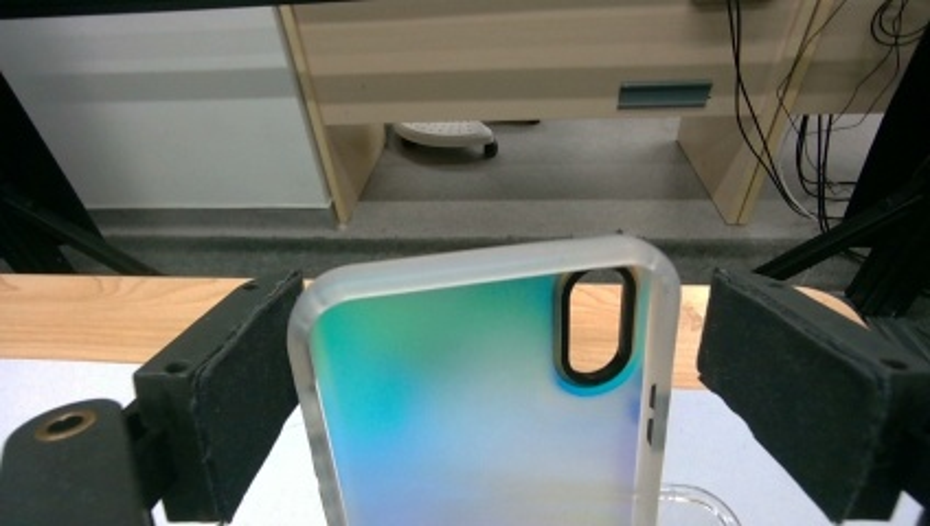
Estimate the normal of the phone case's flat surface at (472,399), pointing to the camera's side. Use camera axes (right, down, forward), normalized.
(0.09, 0.41, -0.91)
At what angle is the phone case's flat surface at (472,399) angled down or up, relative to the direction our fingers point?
down by 7 degrees
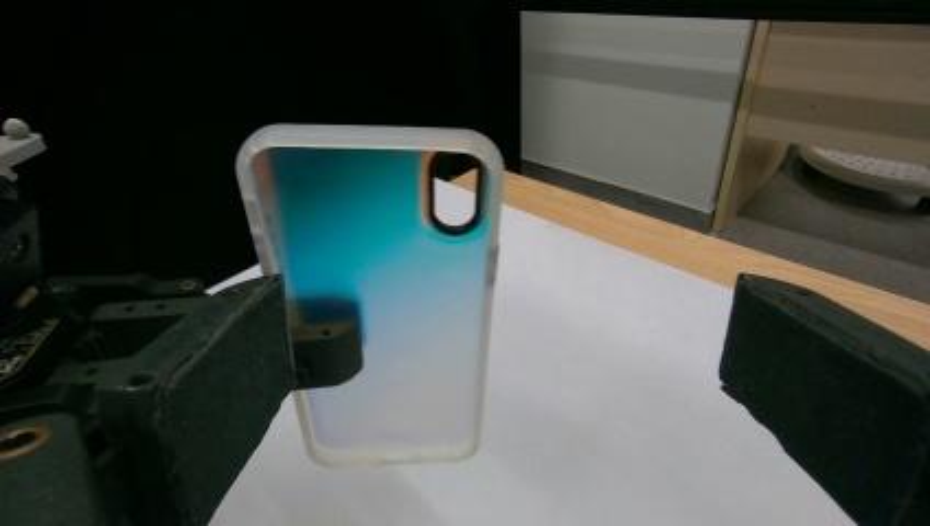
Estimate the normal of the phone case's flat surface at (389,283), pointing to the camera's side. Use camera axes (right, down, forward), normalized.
(0.03, 0.55, -0.84)
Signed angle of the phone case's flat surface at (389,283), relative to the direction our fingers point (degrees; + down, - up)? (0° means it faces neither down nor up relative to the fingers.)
16
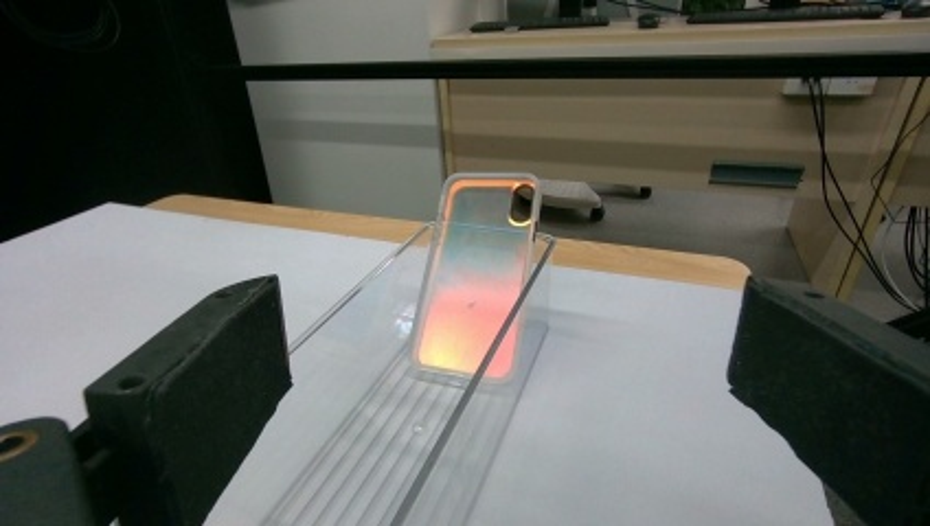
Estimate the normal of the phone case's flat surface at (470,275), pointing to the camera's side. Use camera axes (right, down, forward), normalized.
(-0.29, -0.34, -0.90)
